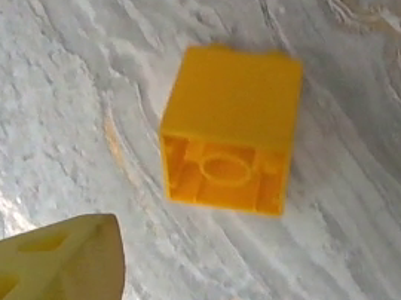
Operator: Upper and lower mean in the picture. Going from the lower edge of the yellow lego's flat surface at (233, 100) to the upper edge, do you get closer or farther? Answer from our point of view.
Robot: Farther
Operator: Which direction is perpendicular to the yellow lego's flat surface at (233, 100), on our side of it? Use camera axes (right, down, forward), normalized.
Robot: x=-0.05, y=-0.56, z=-0.83
